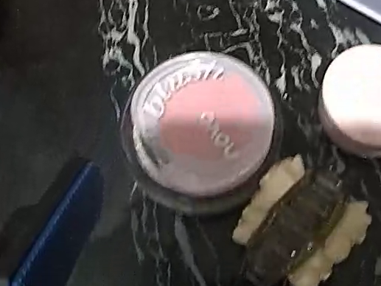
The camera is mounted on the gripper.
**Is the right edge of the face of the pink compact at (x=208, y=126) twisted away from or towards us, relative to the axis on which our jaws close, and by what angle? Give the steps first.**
Normal (right, down, forward): x=-0.12, y=-0.33, z=-0.94
Line between the fingertips: x=0.99, y=0.02, z=-0.12
Result: towards us by 1°

